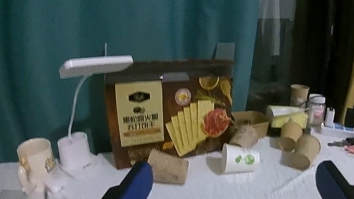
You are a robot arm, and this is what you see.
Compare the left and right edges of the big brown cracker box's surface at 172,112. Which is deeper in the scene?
right
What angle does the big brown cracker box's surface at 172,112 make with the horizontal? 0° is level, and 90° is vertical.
89 deg
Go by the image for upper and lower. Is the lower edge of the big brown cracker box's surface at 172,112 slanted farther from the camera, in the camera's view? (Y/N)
Y
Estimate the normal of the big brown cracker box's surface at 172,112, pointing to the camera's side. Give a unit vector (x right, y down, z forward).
(0.31, 0.25, -0.92)
